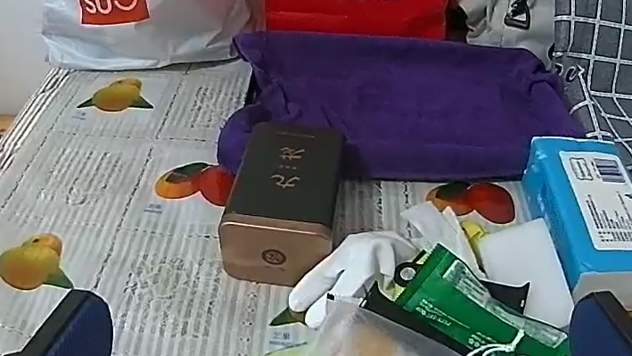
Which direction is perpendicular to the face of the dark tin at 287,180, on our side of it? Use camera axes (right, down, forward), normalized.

x=0.03, y=-0.74, z=-0.68

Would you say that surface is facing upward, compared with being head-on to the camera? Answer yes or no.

Yes.

